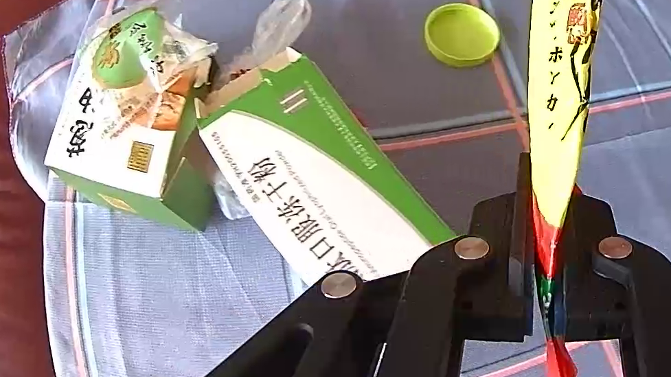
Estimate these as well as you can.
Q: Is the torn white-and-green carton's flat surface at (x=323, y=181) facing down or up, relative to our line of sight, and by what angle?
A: 11 degrees up
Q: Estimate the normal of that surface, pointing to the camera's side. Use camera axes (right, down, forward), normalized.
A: x=0.11, y=-0.17, z=-0.98
